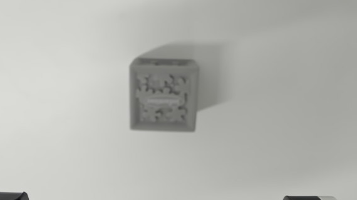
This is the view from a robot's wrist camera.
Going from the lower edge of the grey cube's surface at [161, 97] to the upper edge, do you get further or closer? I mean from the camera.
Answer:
closer
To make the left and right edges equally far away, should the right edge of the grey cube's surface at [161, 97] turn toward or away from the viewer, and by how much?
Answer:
turn it away from the viewer by 3°
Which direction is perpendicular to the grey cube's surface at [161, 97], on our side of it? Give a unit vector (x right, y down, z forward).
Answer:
[0.01, 0.25, -0.97]
